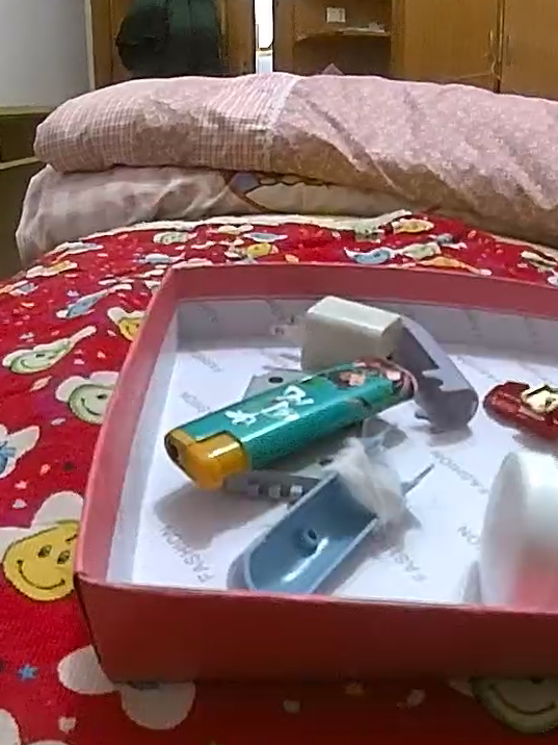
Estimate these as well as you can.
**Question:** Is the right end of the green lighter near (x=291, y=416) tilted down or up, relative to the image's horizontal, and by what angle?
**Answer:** 23 deg up

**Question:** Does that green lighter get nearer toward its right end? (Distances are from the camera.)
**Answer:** no

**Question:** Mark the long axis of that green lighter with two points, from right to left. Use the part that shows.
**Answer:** (x=409, y=369) and (x=174, y=469)

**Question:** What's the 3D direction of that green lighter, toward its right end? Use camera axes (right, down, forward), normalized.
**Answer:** [0.77, -0.30, 0.56]

